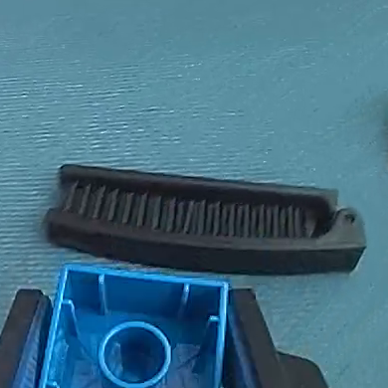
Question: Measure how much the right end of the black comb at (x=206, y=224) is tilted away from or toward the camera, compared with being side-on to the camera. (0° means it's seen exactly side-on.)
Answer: 0°.

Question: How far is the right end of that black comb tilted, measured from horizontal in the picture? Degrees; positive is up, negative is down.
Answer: -9

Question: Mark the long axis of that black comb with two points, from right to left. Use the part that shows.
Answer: (x=364, y=247) and (x=48, y=199)

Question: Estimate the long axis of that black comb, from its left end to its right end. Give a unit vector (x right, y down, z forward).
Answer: x=0.99, y=0.15, z=-0.03

